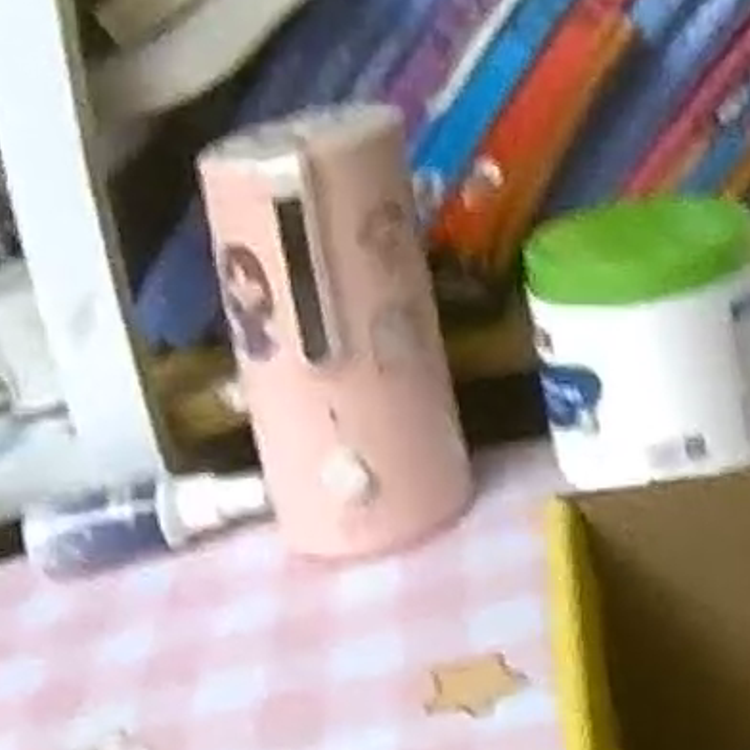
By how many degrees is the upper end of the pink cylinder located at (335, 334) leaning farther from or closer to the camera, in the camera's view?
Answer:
Closer to the camera by 18°.
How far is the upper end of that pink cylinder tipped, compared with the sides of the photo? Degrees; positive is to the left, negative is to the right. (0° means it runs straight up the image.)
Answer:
11
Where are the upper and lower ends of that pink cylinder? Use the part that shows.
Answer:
(298, 114) and (386, 553)
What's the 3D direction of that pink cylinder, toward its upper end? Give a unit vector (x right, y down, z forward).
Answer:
[-0.22, -0.92, -0.33]
